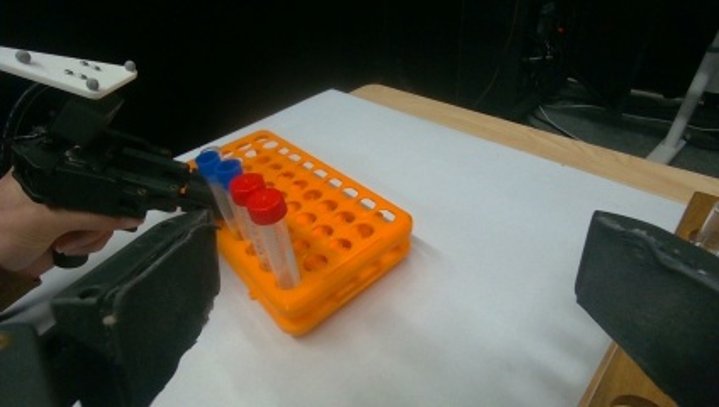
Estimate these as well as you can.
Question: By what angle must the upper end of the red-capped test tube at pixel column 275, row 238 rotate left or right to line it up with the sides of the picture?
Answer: Turn it right by 17 degrees

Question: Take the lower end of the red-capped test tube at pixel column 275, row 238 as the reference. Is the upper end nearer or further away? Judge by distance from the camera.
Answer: Nearer

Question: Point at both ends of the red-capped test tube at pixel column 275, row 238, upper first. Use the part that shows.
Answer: column 260, row 189 and column 290, row 288

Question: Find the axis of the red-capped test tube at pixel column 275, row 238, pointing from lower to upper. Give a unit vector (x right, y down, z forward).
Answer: [-0.05, -0.74, -0.67]

